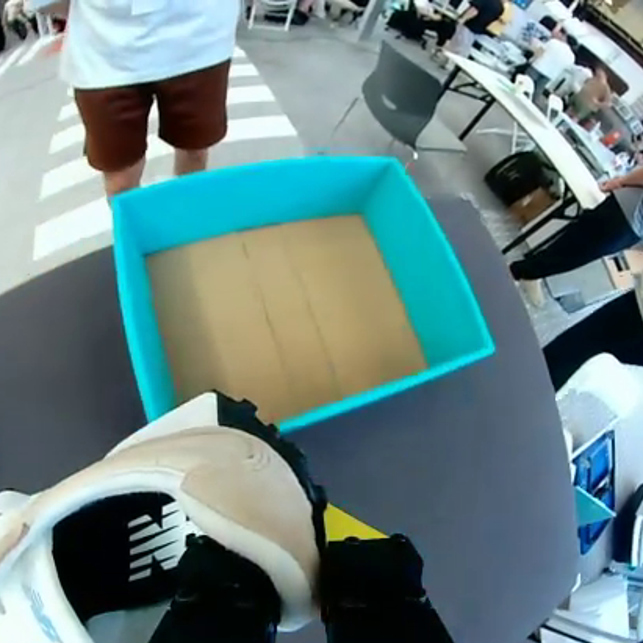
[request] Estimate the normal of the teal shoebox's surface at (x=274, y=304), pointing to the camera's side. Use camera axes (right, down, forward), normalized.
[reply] (0.26, -0.34, -0.90)
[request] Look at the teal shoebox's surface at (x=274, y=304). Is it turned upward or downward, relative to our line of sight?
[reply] Up
